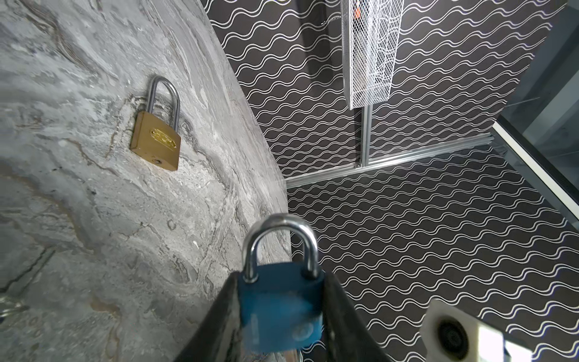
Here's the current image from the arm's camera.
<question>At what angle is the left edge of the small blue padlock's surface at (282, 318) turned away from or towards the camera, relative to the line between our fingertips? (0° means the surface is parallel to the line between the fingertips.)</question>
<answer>Towards the camera by 5°</answer>
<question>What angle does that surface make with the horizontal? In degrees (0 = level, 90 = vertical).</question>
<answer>80°</answer>
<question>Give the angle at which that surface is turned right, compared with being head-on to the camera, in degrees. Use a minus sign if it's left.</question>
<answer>8</answer>
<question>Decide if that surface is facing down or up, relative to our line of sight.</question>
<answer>Down</answer>
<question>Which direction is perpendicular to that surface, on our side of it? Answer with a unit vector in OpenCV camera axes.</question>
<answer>x=0.11, y=0.40, z=-0.91</answer>
